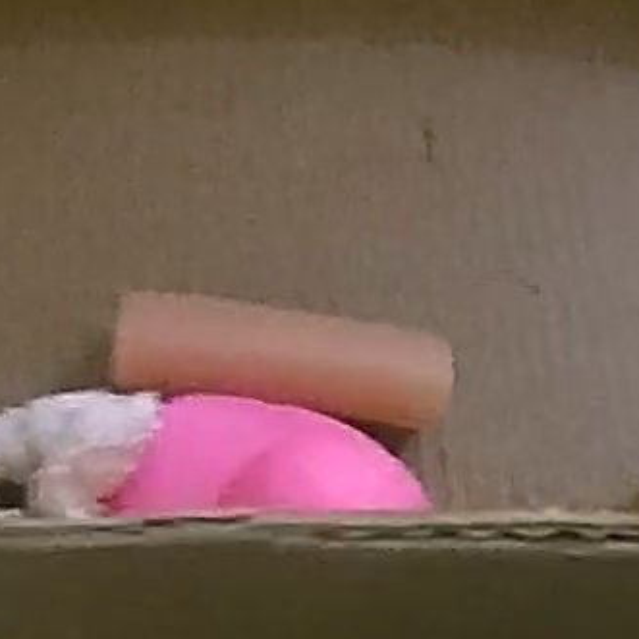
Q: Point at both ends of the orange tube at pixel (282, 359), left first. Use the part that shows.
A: (114, 330) and (450, 394)
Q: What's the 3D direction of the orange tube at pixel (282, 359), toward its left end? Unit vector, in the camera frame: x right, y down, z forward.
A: [-0.97, -0.20, -0.10]
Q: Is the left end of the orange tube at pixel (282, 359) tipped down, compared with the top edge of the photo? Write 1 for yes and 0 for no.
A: 0
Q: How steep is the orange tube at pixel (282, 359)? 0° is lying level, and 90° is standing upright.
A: 7 degrees
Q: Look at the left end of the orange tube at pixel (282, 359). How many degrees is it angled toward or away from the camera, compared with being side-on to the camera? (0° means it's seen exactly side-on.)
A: 5 degrees toward the camera
